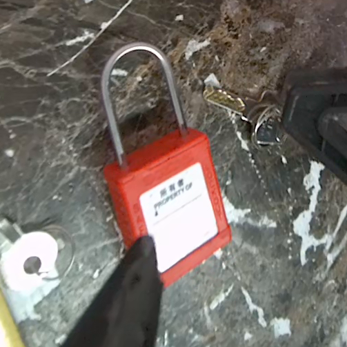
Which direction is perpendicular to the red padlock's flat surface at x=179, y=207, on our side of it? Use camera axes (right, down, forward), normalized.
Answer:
(0.43, 0.23, -0.87)
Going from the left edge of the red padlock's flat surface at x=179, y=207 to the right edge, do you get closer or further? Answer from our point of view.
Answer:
further
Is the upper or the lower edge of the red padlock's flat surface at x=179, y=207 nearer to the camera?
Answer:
upper
